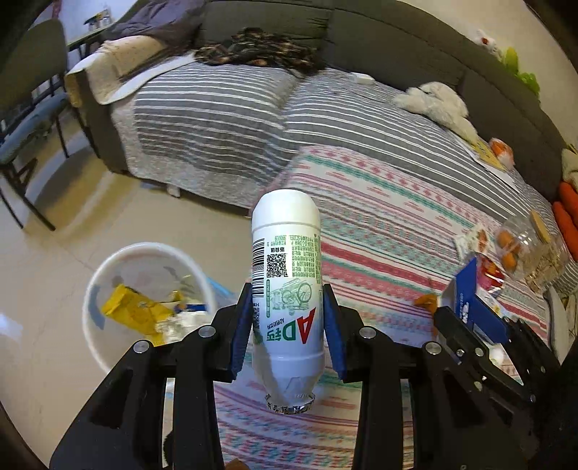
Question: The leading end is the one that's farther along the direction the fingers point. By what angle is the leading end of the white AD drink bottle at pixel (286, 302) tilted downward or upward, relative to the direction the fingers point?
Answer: 62° up

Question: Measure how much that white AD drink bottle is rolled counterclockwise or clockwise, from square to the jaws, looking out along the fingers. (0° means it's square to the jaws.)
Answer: 2° CCW

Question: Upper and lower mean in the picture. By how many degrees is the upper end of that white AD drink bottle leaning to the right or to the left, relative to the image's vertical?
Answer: 2° left

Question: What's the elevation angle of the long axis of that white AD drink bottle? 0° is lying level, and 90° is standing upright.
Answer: 19°

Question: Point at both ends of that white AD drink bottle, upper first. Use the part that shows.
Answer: (284, 189) and (290, 414)

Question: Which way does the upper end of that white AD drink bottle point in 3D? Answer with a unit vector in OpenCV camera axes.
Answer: [-0.03, -0.97, 0.23]

